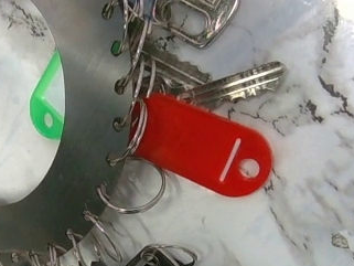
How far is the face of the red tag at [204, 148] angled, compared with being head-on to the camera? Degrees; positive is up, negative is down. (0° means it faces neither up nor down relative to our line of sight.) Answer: -6
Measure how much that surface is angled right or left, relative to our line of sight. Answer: left by 12°
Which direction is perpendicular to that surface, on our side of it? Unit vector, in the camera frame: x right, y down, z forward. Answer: x=-0.27, y=0.08, z=-0.96
